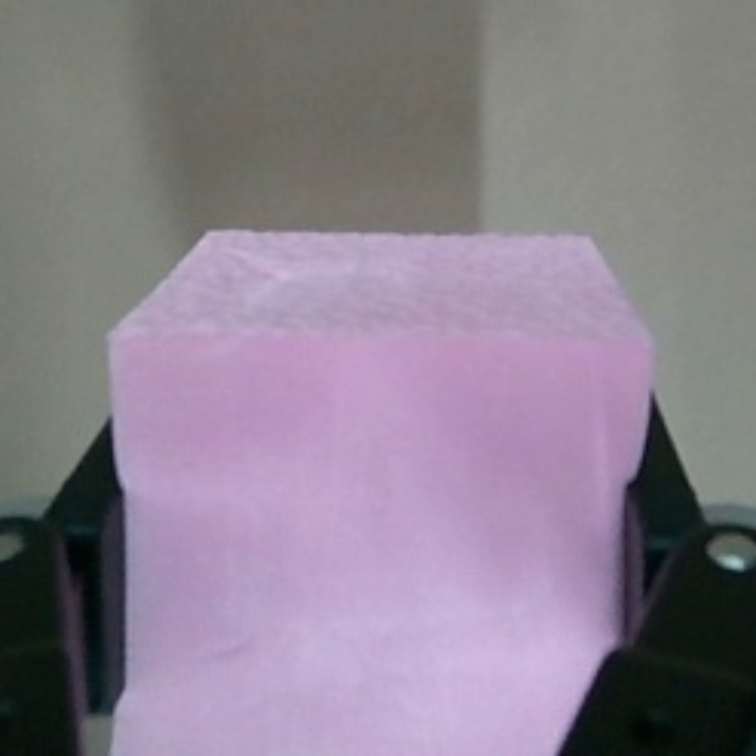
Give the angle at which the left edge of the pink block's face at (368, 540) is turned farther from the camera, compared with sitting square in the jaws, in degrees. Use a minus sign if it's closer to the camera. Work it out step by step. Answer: Normal (right, down, forward): x=-0.03, y=0.32, z=-0.95
Line between the fingertips: x=1.00, y=-0.01, z=-0.08
Result: -3
